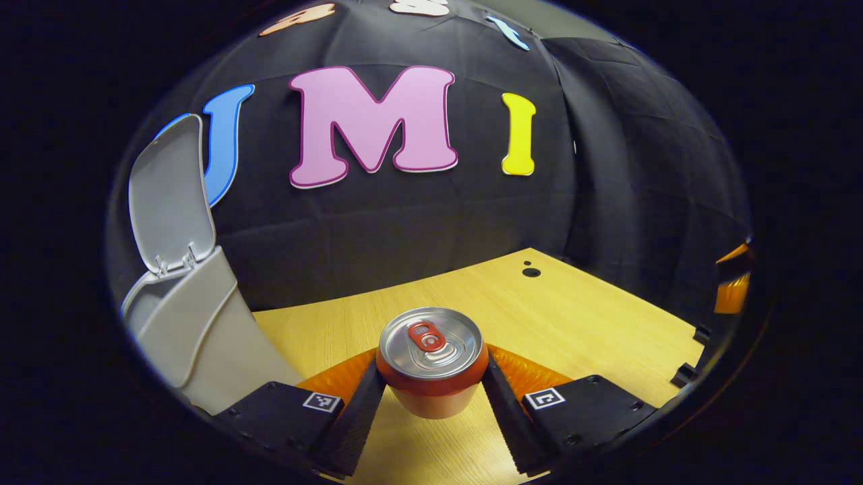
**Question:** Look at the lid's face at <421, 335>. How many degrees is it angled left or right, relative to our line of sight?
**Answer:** Left by 5°

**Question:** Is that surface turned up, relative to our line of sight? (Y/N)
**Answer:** Y

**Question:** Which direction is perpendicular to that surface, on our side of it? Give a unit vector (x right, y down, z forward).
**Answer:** x=-0.04, y=-0.79, z=-0.62

